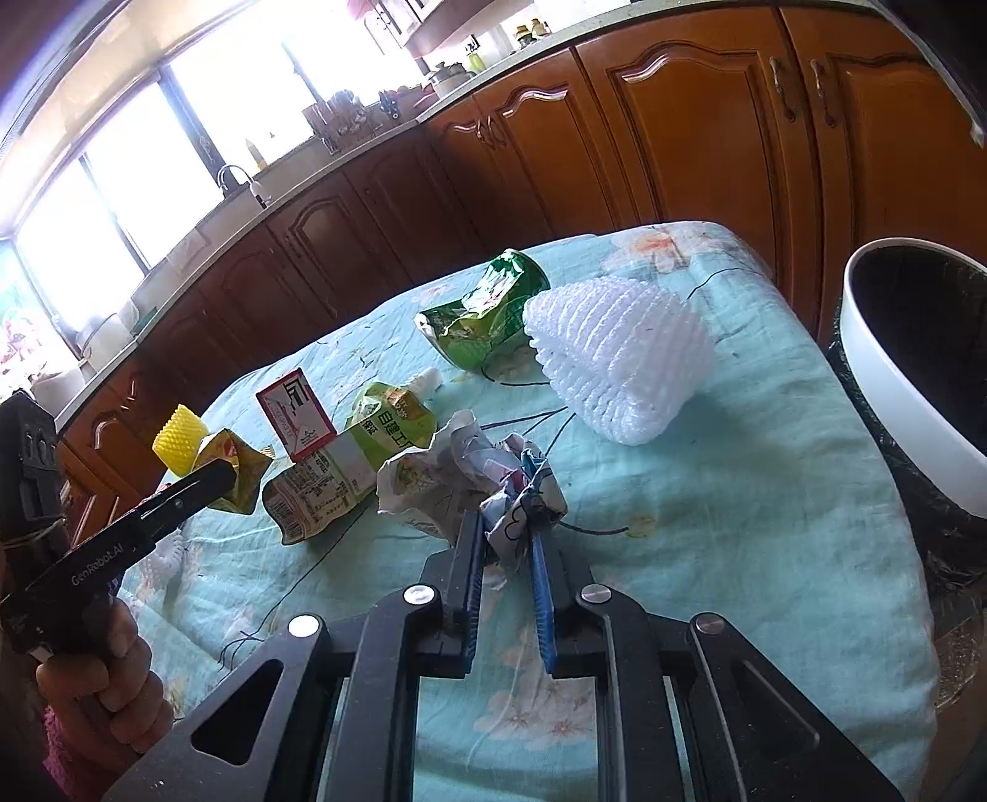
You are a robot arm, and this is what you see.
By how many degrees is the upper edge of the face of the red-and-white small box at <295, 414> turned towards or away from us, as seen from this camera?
5° away

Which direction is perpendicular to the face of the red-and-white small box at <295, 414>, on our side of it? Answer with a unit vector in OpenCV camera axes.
[0.37, -0.12, -0.92]

